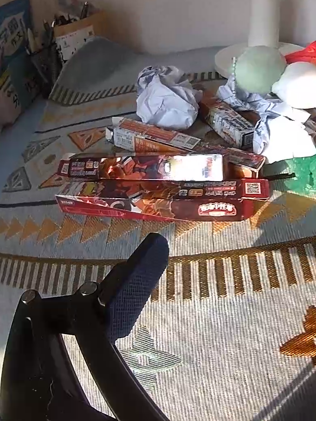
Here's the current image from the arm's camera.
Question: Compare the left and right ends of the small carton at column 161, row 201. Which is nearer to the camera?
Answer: The right end.

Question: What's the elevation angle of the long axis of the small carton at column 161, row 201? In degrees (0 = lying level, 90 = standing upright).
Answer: 2°.

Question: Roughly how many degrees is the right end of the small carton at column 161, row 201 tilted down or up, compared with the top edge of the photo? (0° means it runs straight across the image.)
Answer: 1° down.

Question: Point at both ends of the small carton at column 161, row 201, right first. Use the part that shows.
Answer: column 269, row 201 and column 56, row 196

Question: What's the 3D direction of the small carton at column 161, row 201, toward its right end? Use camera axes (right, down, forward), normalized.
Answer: (0.94, 0.01, -0.33)

